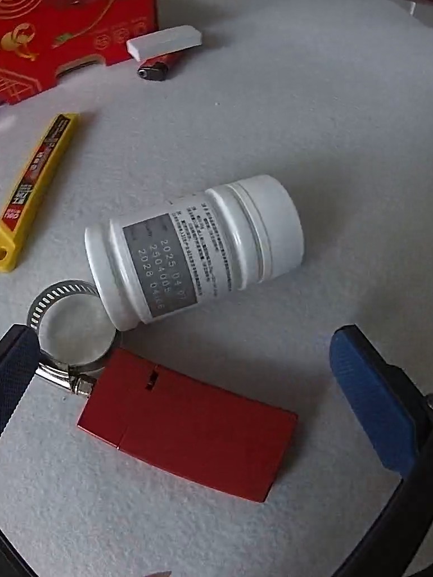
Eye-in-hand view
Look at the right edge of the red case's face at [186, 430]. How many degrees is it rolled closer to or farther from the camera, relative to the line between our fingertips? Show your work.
Normal (right, down, forward): [0.05, -0.40, -0.92]
Line between the fingertips: [0.99, 0.00, 0.11]
Result: closer by 3°

